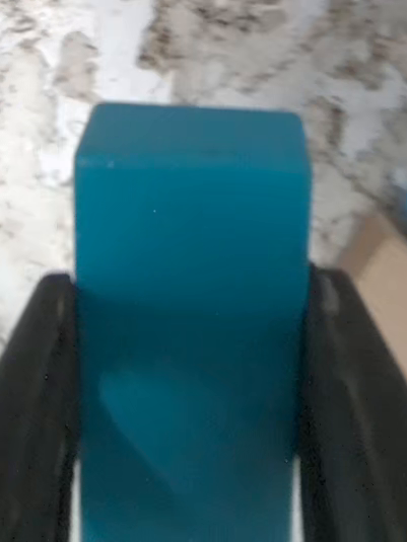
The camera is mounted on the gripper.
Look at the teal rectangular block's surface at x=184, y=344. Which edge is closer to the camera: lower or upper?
the upper edge
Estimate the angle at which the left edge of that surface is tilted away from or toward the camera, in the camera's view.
2 degrees away from the camera
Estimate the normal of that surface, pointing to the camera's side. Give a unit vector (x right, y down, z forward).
(0.00, 0.53, -0.85)
